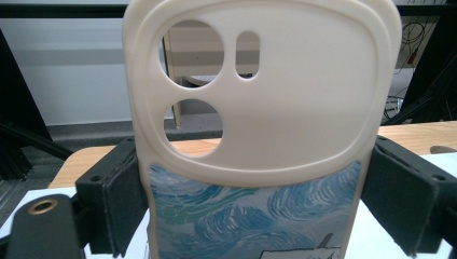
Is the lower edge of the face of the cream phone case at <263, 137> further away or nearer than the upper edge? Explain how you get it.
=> Normal (right, down, forward): x=0.04, y=0.29, z=-0.96
Result: Further away
